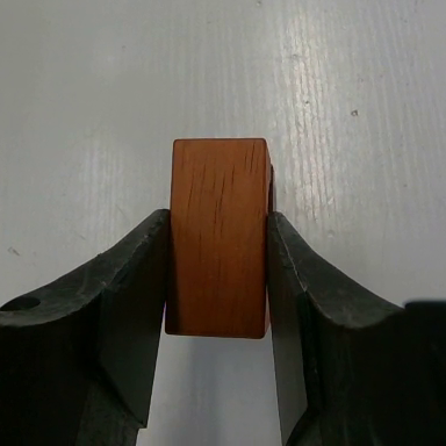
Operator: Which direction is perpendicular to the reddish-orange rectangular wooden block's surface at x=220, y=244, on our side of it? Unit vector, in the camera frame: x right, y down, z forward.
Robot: x=-0.10, y=-0.07, z=-0.99
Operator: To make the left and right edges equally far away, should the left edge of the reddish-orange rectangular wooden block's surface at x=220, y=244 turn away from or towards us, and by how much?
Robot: Turn it towards us by 6°.
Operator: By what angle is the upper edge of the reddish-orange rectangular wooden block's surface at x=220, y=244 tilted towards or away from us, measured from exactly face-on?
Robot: Away from us by 1°.
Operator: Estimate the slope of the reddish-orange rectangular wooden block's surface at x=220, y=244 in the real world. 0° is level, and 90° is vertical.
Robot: 4°.
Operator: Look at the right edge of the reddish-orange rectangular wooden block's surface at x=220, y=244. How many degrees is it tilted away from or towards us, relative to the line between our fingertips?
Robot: Towards us by 4°.
